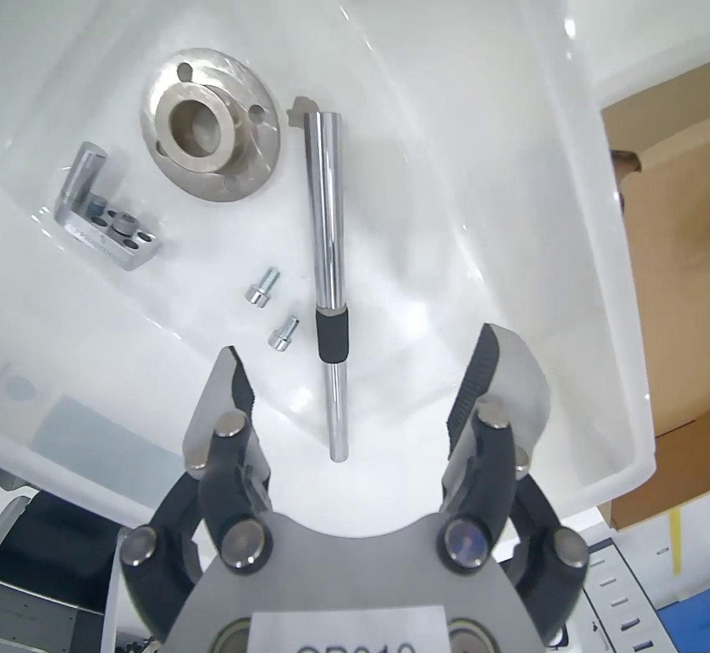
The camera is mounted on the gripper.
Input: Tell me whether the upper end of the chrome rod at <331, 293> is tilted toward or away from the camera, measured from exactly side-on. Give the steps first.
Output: Ends: upper <323, 111>; lower <338, 462>
Axis, lower to upper (right, down, forward): (0.00, -0.84, -0.55)
Result: toward
